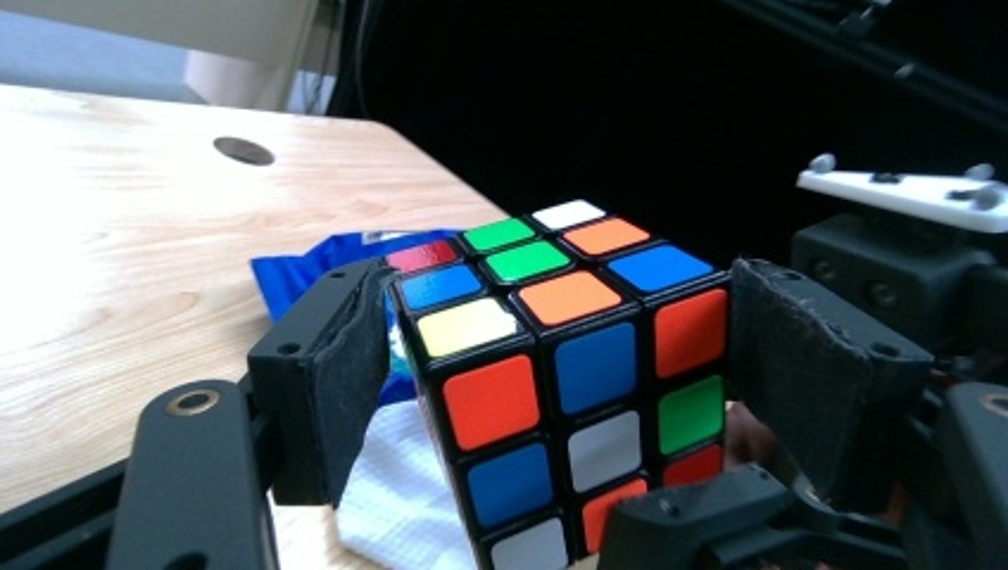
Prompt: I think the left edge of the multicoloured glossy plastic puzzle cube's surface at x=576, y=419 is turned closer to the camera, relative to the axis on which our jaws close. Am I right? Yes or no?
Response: yes

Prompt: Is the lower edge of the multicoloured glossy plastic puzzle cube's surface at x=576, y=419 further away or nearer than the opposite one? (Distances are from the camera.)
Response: further away

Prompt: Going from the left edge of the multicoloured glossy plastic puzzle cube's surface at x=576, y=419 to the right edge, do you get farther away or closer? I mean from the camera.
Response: farther away

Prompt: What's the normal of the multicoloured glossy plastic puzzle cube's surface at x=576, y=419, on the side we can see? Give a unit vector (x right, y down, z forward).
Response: (0.29, 0.29, -0.91)

